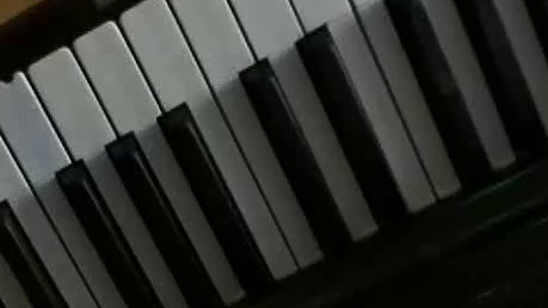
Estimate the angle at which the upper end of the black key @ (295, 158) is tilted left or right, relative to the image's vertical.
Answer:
Left by 24 degrees.
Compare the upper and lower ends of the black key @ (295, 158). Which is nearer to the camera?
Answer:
The upper end.
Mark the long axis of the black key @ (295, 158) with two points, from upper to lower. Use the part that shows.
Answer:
(252, 64) and (337, 250)
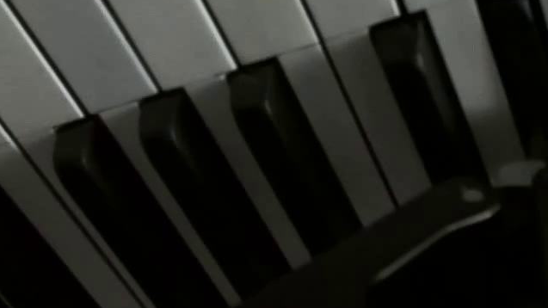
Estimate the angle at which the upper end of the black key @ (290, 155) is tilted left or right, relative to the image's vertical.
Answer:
Left by 27 degrees.
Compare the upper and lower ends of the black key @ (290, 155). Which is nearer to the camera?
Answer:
The upper end.
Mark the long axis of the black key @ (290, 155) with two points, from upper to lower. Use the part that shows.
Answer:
(245, 67) and (335, 244)
